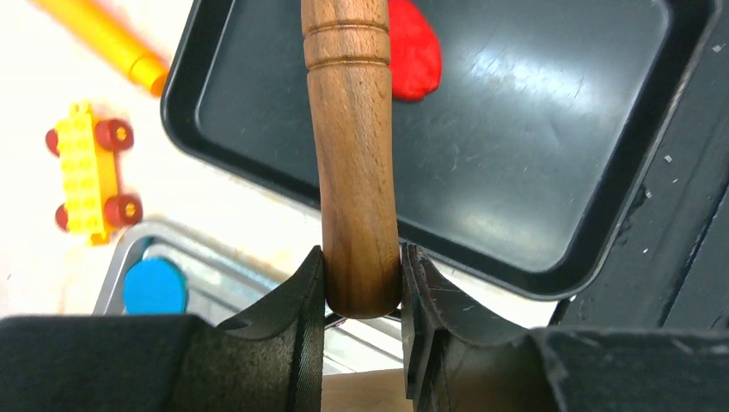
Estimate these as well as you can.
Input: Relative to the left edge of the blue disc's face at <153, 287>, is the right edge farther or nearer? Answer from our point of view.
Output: nearer
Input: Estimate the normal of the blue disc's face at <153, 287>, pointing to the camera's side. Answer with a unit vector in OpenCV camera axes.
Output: (-0.16, 0.04, -0.99)
